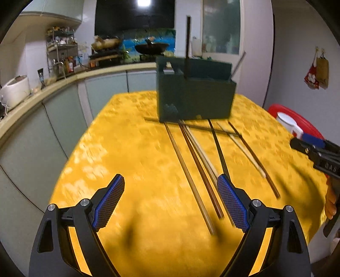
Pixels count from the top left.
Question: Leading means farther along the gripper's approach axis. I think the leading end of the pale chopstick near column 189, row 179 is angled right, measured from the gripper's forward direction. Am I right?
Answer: No.

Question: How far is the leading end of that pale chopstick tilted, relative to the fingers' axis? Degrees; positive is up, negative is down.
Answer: 22

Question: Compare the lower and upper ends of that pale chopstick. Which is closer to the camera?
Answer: Lower.

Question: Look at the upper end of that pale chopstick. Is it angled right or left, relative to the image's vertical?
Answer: Left.

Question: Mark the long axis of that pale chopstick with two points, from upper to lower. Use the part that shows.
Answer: column 164, row 122 and column 214, row 234

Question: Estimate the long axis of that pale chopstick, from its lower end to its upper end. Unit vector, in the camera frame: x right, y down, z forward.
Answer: (-0.25, -0.58, 0.78)

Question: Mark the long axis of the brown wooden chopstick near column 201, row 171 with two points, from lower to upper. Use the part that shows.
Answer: column 221, row 218 and column 179, row 124

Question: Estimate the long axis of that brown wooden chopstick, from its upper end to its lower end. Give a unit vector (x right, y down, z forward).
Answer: (0.18, 0.58, -0.80)

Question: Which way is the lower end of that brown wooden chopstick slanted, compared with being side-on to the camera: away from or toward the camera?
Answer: Toward.

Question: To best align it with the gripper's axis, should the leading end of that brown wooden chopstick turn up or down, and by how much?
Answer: Turn it down by 22°.

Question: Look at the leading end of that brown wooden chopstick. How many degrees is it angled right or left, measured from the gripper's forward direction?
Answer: Left by 11°.

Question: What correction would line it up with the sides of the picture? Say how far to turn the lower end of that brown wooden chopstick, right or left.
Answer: Turn it left by 24°.

